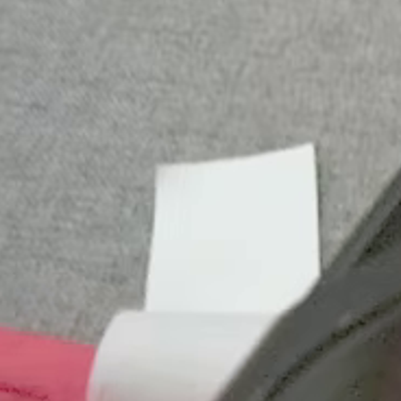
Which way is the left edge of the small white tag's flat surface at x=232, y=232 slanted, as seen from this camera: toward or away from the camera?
away
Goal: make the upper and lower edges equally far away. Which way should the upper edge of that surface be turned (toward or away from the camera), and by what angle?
turn it toward the camera by 37°
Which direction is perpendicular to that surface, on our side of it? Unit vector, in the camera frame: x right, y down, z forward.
[-0.22, -0.61, -0.77]
